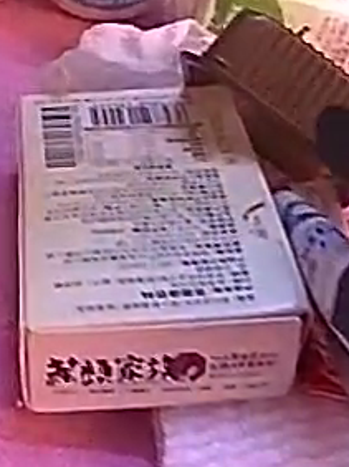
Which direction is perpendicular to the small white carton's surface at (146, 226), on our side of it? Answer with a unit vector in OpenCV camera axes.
(0.03, -0.79, -0.61)
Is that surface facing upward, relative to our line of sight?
yep
